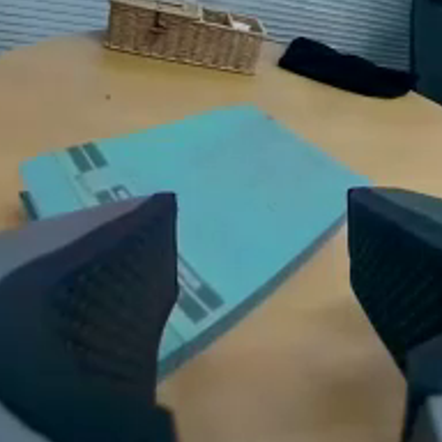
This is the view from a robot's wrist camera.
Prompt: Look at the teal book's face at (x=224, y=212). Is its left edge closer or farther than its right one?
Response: closer

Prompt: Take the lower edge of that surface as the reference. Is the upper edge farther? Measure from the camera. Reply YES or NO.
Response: YES

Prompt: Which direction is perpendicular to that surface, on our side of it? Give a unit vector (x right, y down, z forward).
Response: [0.18, -0.67, -0.72]

